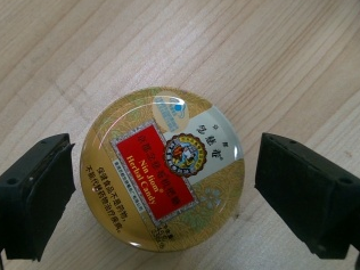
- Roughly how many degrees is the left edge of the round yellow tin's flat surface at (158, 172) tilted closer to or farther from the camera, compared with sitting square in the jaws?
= Farther by 2 deg
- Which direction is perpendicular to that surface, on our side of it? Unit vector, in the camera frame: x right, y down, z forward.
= x=0.13, y=-0.14, z=-0.98
